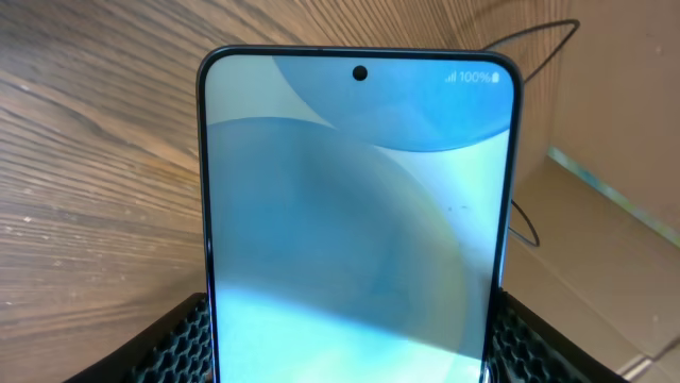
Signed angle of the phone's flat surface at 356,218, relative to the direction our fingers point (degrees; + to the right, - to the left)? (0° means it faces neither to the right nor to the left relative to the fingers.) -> -1
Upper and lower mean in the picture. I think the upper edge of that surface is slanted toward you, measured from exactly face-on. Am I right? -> Yes.
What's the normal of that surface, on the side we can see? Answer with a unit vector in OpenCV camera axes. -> (-0.02, 0.23, -0.97)
